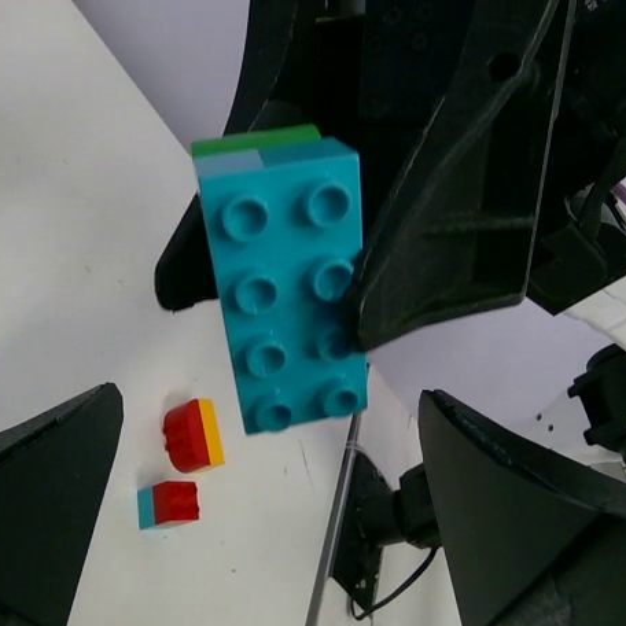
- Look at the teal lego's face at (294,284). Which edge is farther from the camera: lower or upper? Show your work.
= Normal (right, down, forward): x=0.13, y=0.38, z=-0.91
Result: lower
